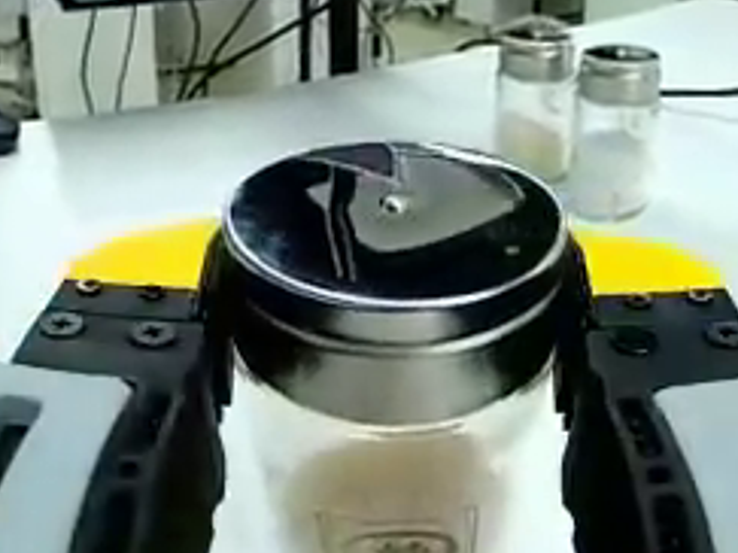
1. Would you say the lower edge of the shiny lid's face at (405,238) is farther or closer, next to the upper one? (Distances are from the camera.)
closer
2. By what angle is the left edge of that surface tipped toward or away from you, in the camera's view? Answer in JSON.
{"direction": "toward", "degrees": 3}
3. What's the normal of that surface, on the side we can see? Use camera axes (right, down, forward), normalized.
x=0.01, y=-0.73, z=-0.68
